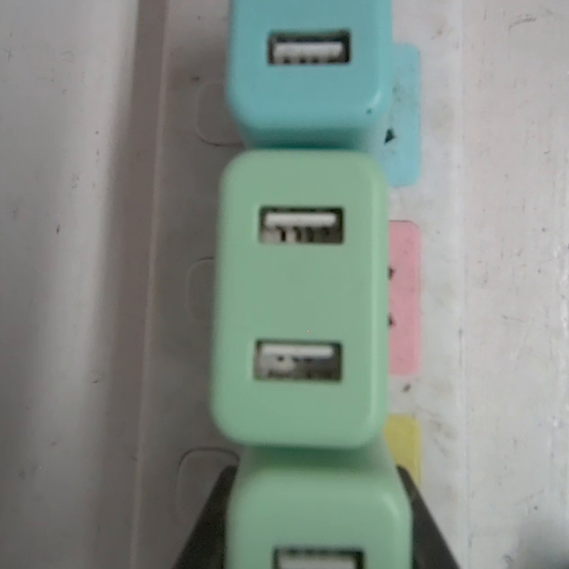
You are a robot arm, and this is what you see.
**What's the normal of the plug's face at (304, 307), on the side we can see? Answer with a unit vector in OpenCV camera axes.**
x=-0.10, y=-0.02, z=-0.99

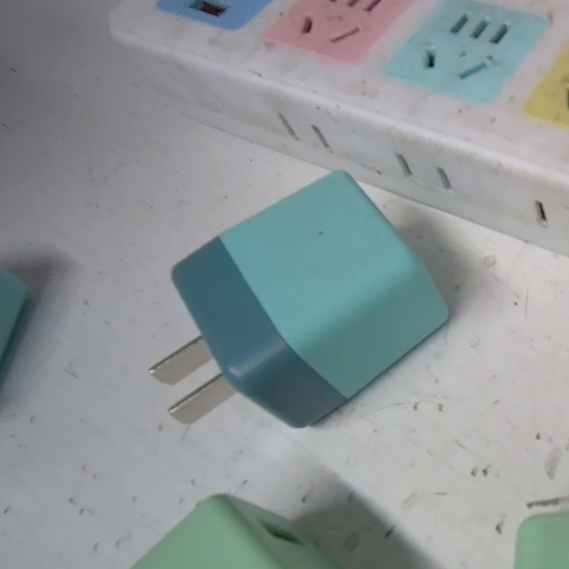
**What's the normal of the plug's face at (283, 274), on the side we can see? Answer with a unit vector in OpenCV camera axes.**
x=-0.49, y=-0.56, z=-0.67

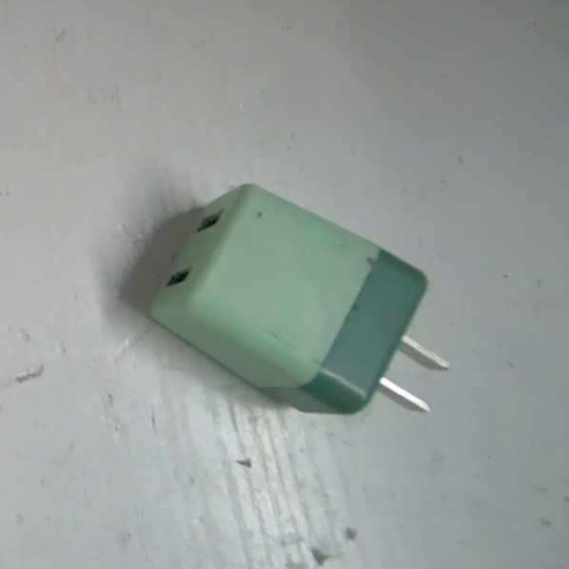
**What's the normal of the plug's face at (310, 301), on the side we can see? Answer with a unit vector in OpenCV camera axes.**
x=0.45, y=-0.17, z=-0.88

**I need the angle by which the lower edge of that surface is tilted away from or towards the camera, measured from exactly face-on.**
10° towards

